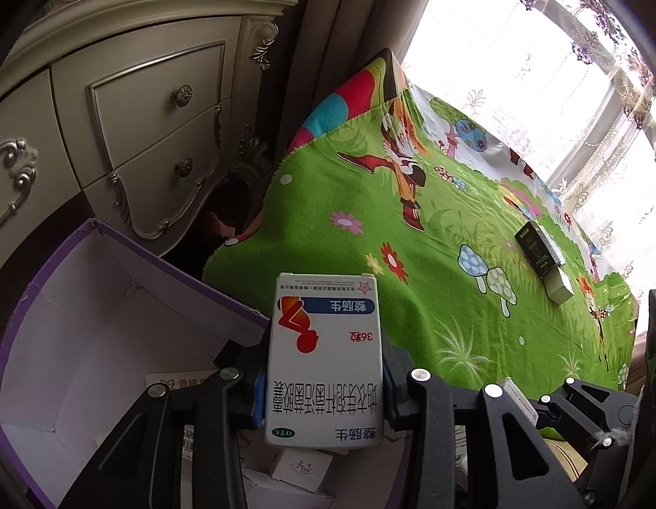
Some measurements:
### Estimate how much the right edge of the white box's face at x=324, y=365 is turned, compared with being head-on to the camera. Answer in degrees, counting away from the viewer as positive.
3

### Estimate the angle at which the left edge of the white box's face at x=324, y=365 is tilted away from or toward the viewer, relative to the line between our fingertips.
Toward by 2°

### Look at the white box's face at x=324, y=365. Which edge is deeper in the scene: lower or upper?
Upper

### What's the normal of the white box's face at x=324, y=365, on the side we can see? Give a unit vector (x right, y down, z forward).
[0.07, -0.55, -0.83]

